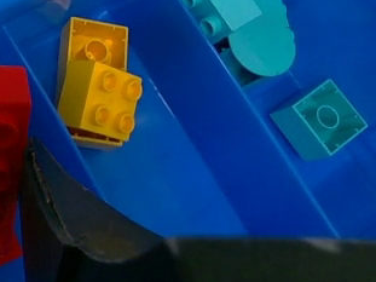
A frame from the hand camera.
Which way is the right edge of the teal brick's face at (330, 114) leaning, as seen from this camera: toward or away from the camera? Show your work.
Normal (right, down, forward): [0.34, -0.10, -0.94]
Result: Away from the camera.

